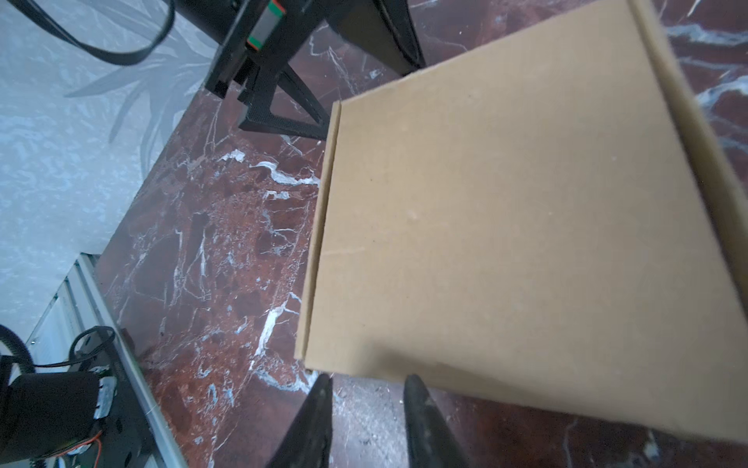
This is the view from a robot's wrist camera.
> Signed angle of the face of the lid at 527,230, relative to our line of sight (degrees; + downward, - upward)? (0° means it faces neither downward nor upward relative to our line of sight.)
-19
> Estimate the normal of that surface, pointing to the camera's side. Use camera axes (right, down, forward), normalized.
x=-0.45, y=-0.32, z=-0.83
